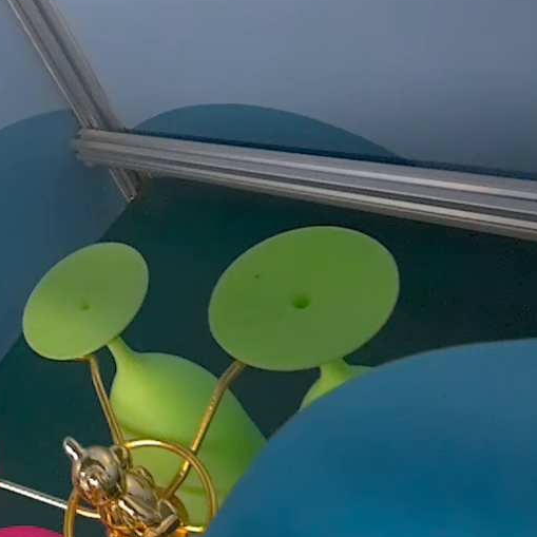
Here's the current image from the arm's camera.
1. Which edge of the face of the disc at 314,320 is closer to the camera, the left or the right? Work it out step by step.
Normal (right, down, forward): [-0.33, -0.65, -0.69]
Result: Right
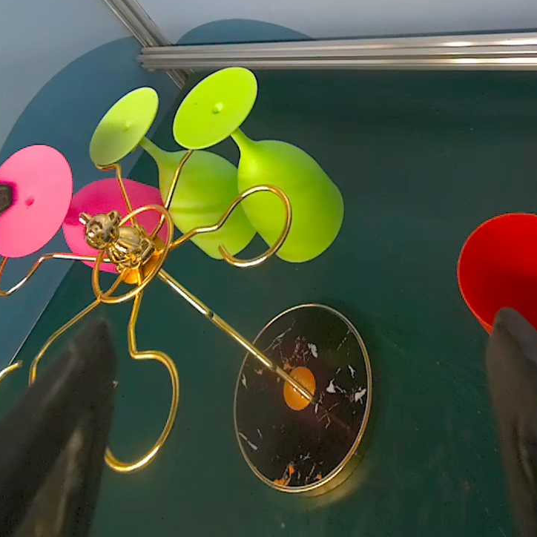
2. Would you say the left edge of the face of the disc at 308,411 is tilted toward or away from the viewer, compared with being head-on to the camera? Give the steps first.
Normal (right, down, forward): [-0.48, -0.42, -0.77]
Result: Away
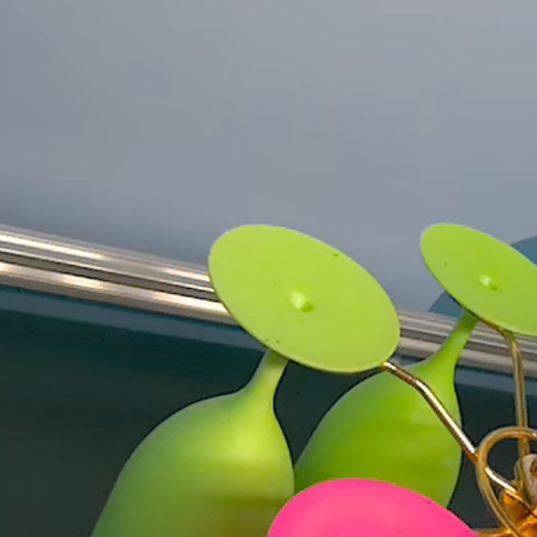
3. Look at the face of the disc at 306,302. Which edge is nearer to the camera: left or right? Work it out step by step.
Normal (right, down, forward): [0.37, -0.76, -0.53]
Result: Left
